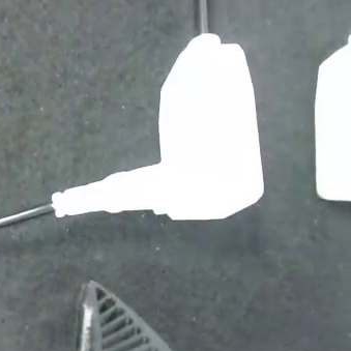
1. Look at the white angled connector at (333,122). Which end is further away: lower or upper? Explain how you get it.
Ends: upper (335,39); lower (330,200)
Axis, lower to upper (right, down, forward): (0.04, -0.97, 0.22)
Result: Upper.
